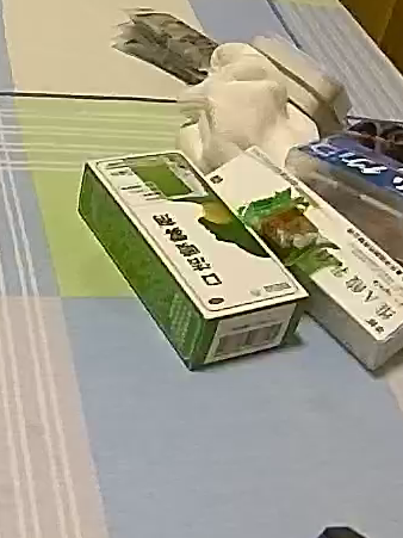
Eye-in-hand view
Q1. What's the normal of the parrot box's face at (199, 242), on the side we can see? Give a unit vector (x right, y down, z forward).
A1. x=0.25, y=-0.75, z=-0.62

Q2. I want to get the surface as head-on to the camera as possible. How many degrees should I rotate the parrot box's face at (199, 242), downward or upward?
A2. turn it 52° down

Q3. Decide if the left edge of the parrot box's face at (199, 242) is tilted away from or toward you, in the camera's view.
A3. toward

